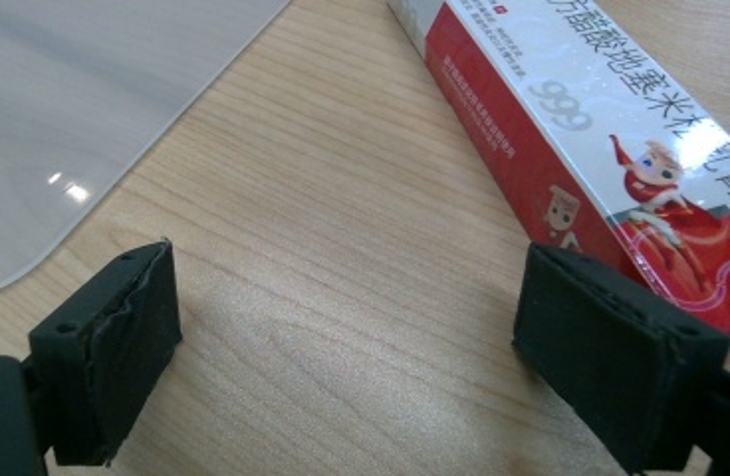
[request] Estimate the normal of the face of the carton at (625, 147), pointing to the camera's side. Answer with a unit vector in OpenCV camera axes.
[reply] [0.06, -0.48, -0.87]
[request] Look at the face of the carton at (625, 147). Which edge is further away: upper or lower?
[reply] upper
